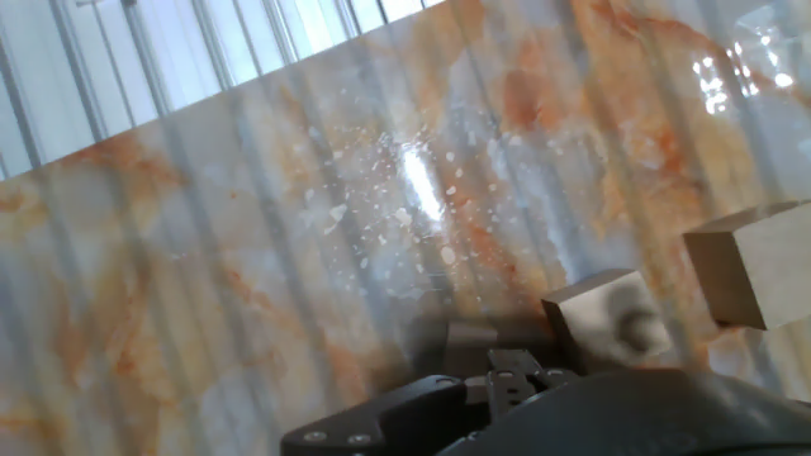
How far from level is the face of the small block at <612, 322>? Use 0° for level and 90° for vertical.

2°

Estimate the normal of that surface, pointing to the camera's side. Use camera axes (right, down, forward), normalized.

(-0.04, -0.06, -1.00)

